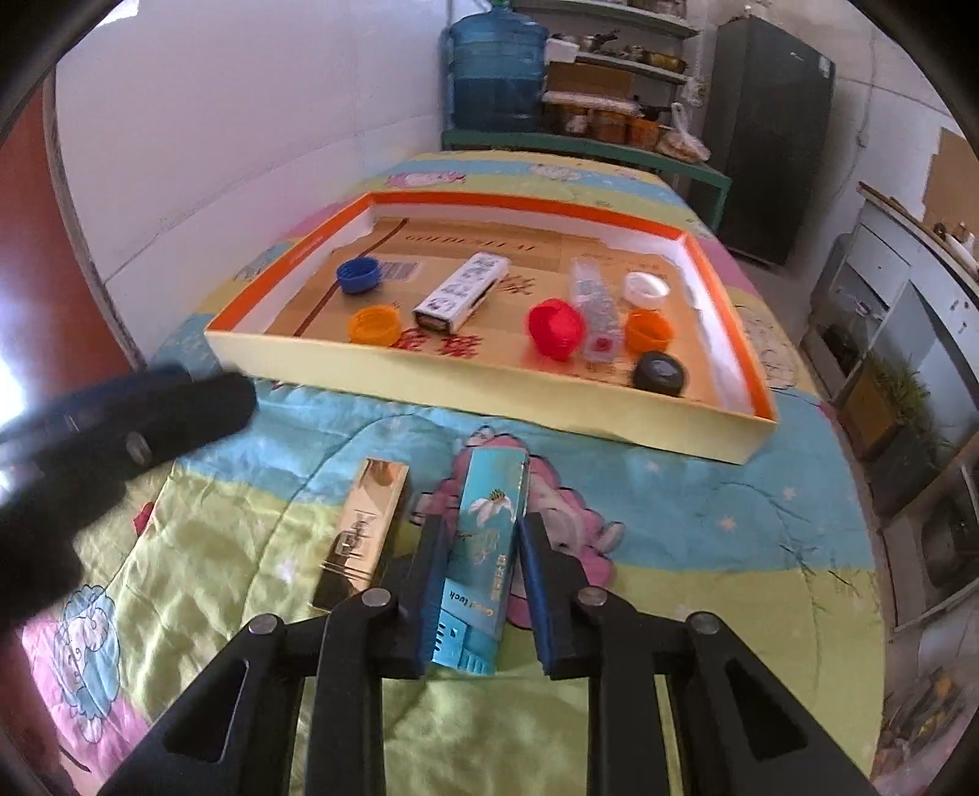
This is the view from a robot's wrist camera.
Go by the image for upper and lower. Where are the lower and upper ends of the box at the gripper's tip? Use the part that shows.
461,671 and 501,446
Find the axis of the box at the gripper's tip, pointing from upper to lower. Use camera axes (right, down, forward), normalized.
x=-0.16, y=0.77, z=-0.62
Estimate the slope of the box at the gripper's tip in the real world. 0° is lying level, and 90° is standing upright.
4 degrees
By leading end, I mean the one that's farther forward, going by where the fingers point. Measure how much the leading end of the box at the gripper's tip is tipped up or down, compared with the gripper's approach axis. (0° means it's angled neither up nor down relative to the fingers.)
Up by 41 degrees
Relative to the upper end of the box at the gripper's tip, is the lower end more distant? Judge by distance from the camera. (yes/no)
No
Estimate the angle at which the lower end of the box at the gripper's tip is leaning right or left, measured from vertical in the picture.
Left by 10 degrees
